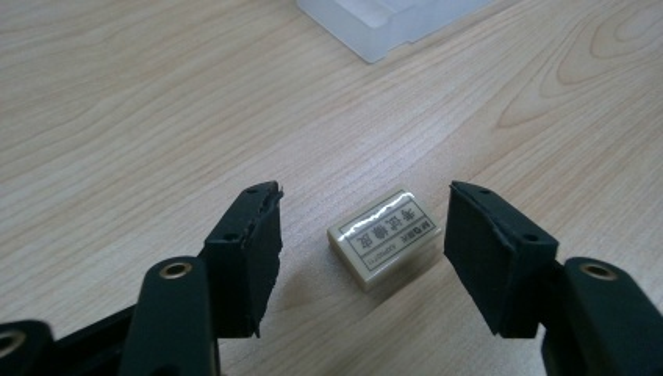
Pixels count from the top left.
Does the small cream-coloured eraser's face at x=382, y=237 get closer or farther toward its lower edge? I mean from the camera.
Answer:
Closer
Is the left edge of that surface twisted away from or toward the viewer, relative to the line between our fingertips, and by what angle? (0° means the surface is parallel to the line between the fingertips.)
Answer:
1° away from the viewer
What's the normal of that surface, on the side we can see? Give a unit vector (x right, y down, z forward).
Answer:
x=-0.01, y=-0.49, z=-0.87
